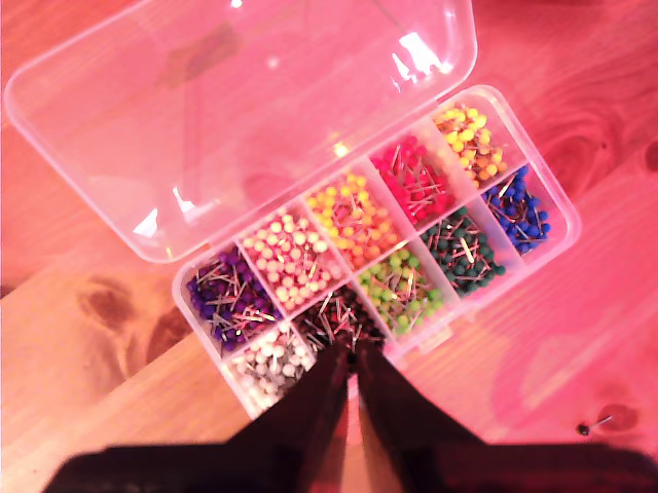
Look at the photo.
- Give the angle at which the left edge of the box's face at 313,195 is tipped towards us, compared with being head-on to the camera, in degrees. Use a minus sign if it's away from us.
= 1
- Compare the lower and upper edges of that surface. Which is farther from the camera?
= The upper edge.
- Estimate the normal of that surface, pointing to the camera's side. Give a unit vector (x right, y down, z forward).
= x=0.05, y=-0.17, z=-0.98
